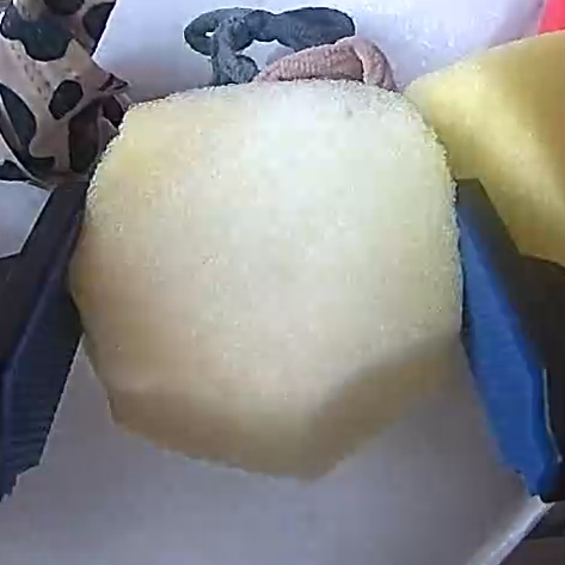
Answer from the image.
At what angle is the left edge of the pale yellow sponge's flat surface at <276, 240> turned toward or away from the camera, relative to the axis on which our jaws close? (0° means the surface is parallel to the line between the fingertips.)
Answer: 7 degrees away.
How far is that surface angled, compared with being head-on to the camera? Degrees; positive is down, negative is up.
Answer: -24
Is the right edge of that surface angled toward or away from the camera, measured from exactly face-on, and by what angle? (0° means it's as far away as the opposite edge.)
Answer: 7 degrees toward.
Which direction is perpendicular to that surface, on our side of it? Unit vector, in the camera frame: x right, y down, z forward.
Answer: [-0.10, -0.36, -0.93]
